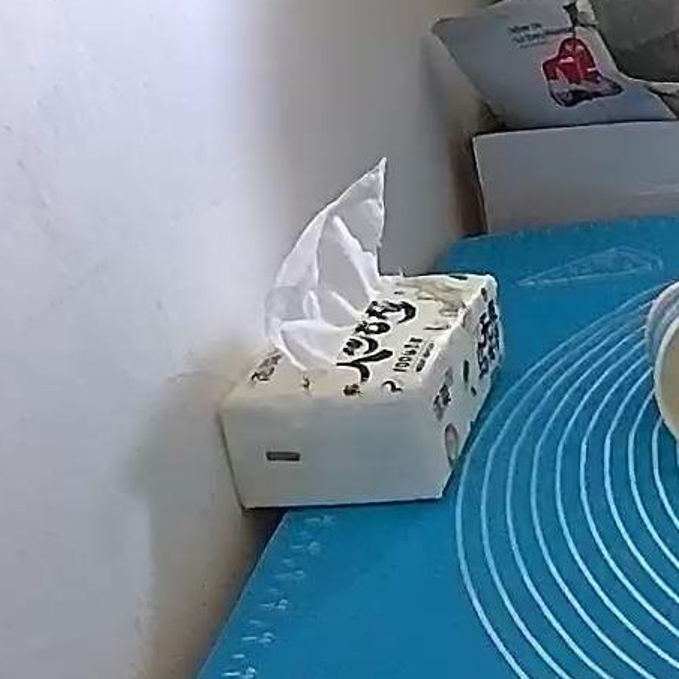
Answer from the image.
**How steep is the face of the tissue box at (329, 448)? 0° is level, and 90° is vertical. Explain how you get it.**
Normal (right, down, forward): (-0.29, 0.36, -0.89)
Up: (-0.22, -0.92, -0.33)
Result: 89°.

